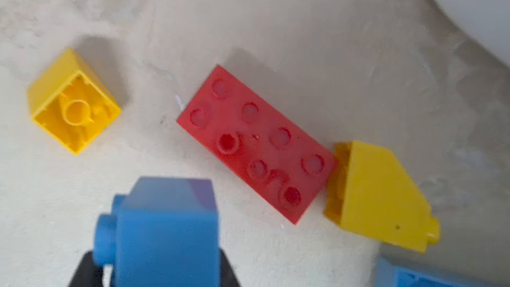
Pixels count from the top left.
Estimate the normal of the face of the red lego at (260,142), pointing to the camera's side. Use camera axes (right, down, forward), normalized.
(0.05, 0.02, -1.00)
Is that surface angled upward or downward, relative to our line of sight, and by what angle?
1 deg down
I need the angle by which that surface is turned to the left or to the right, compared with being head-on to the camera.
4 deg right
